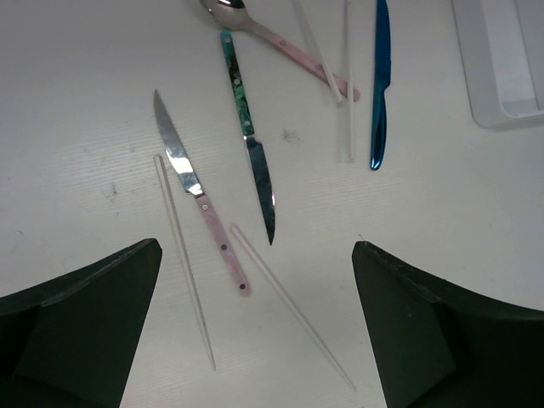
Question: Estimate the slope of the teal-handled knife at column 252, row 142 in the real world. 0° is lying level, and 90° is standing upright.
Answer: 2°

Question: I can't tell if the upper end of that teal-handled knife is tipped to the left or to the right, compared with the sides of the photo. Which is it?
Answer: to the left

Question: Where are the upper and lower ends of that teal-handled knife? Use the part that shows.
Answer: column 223, row 30 and column 277, row 242

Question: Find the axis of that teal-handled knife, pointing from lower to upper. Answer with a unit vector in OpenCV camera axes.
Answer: (-0.25, -0.97, -0.03)

